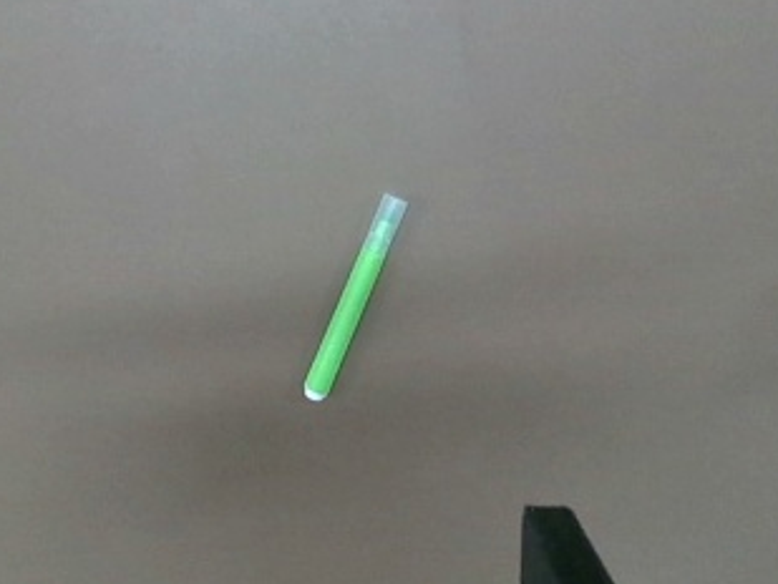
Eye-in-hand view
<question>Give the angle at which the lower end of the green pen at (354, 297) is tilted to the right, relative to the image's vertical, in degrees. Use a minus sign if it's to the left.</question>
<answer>-23</answer>
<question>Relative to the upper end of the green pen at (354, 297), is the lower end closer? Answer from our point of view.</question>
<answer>no</answer>
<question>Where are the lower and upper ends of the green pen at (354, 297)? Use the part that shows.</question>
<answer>(311, 400) and (396, 197)</answer>
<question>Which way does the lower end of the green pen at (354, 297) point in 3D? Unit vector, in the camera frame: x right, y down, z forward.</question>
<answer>[-0.39, 0.91, 0.16]</answer>
